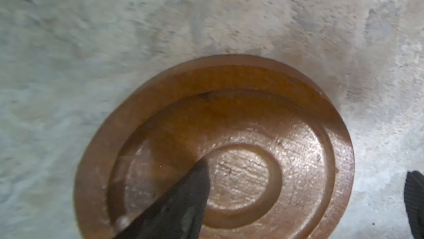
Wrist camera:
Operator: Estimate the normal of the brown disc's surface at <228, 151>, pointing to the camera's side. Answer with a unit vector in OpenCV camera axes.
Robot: x=-0.16, y=0.48, z=-0.86
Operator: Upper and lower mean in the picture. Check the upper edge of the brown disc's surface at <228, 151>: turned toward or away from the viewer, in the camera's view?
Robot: Toward.
